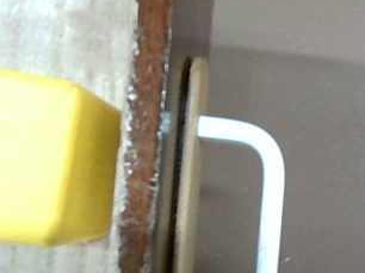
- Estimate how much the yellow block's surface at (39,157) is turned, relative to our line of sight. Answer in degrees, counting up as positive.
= 6
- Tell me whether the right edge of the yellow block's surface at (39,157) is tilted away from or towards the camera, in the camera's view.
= Towards.
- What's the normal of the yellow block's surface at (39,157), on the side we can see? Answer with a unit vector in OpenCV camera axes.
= x=-0.16, y=-0.15, z=-0.97
